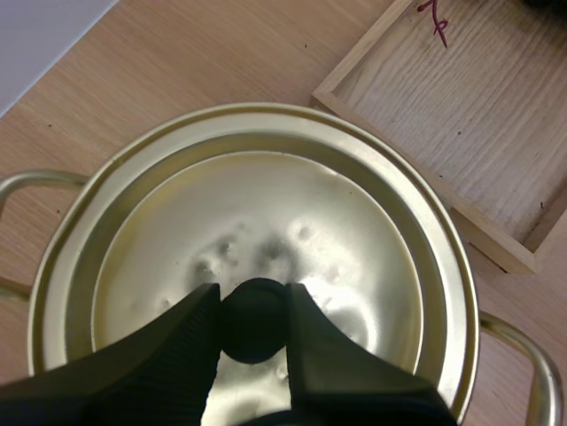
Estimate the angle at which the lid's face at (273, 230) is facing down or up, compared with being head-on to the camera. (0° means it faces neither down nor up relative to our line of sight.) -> 2 deg up
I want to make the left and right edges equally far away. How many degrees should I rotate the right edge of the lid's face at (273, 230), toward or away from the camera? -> turn it 3 deg away from the camera
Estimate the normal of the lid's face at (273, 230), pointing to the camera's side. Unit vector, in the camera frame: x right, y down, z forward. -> x=-0.02, y=-0.08, z=-1.00
